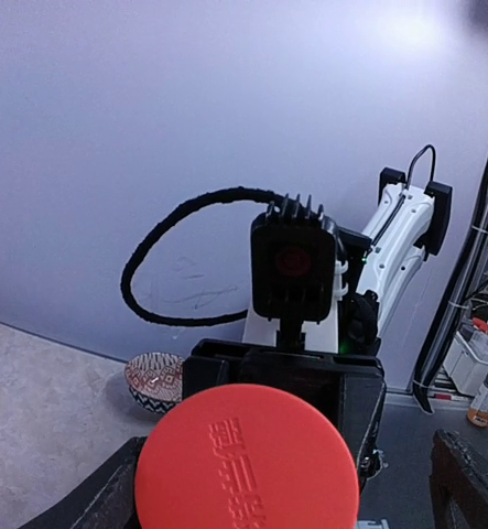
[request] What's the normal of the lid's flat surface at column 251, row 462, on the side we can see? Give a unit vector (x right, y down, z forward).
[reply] [-0.17, -0.53, -0.83]
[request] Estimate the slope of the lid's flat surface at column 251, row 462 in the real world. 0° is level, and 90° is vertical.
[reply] 46 deg
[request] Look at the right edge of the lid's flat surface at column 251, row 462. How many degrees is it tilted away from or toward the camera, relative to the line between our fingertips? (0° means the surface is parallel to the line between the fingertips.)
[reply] Toward by 3 deg
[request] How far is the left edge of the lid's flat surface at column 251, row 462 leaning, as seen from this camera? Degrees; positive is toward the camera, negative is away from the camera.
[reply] -9
